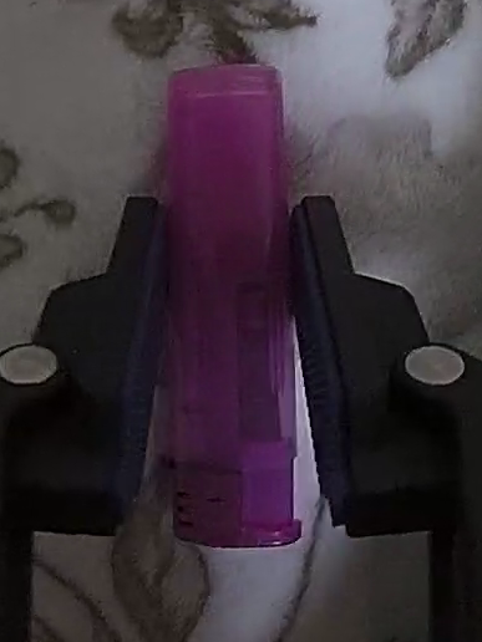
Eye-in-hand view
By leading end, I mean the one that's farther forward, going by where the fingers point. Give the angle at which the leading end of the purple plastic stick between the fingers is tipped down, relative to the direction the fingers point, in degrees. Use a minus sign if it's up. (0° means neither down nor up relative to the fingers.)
-57
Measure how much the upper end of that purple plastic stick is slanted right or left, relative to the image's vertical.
2° left
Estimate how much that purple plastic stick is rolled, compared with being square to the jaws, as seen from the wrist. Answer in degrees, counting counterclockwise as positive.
2
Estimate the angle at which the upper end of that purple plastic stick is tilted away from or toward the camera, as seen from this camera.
4° toward the camera
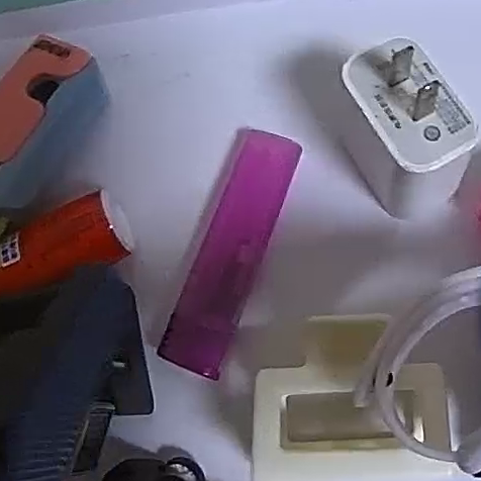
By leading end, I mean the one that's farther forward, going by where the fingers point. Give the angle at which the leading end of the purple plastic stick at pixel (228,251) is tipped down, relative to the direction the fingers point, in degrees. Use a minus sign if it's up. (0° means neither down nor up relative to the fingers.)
-46
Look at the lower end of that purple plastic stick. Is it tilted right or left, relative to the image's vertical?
left
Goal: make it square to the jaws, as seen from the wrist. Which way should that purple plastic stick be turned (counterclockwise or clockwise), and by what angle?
turn it 23° counterclockwise
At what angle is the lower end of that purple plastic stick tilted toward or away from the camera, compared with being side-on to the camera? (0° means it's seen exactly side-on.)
14° toward the camera
